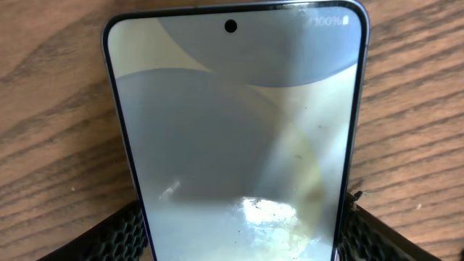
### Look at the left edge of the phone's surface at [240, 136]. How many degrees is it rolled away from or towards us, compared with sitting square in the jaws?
1° away from us.

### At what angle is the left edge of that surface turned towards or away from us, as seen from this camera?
0°.

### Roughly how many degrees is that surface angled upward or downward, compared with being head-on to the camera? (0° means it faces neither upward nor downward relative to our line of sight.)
23° downward.

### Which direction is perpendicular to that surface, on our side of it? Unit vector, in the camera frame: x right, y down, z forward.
x=-0.03, y=0.37, z=-0.93

